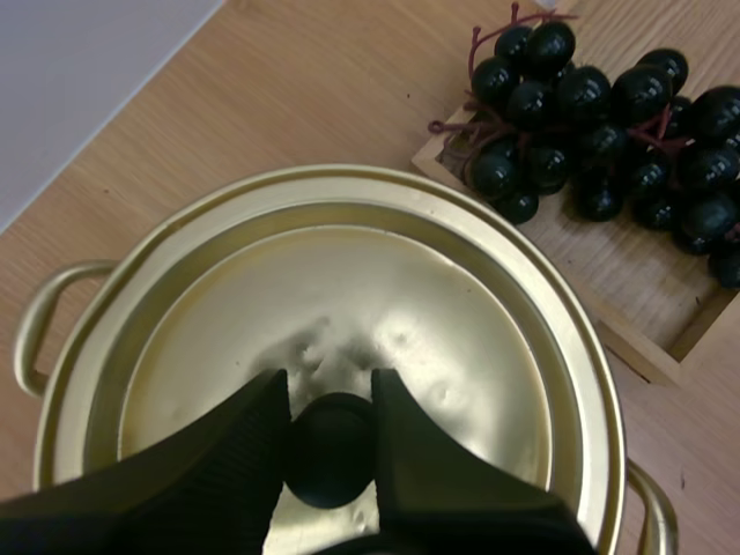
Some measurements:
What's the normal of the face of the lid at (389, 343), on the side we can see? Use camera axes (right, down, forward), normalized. [-0.02, -0.11, -0.99]
